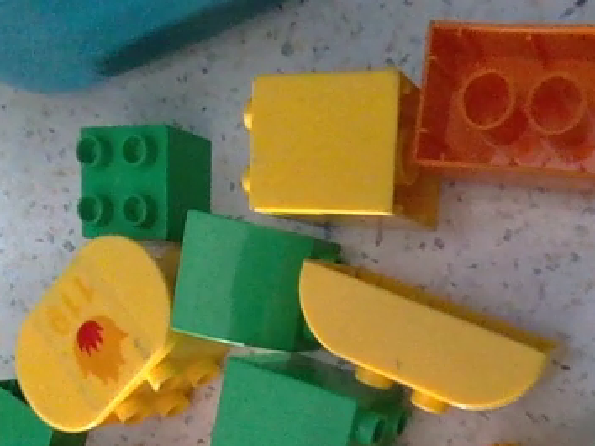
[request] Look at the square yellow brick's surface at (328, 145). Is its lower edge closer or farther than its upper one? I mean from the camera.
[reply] closer
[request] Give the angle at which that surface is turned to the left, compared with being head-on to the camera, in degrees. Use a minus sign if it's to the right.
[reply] 29
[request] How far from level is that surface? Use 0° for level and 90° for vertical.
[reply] 1°
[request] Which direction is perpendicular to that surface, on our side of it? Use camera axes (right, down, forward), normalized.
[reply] (-0.51, -0.10, -0.85)
